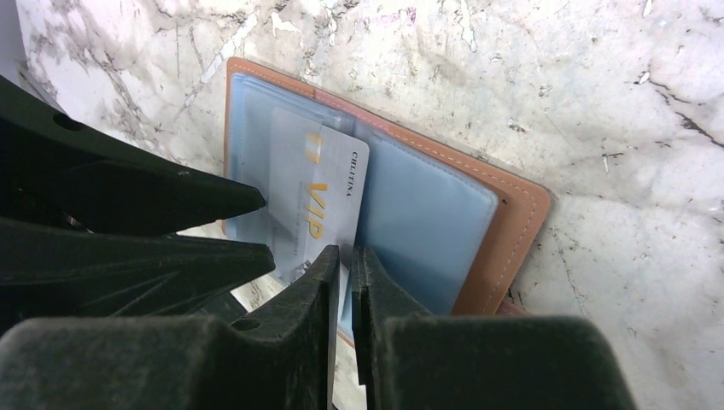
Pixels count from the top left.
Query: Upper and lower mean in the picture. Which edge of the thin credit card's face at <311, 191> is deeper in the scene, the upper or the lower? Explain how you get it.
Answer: Normal (right, down, forward): [-0.64, 0.25, -0.73]
Result: Lower
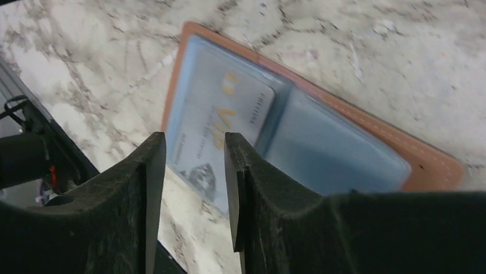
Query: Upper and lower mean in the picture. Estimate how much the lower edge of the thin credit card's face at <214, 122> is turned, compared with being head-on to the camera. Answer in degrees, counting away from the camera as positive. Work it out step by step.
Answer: Normal (right, down, forward): [-0.59, 0.22, -0.78]
Result: 14
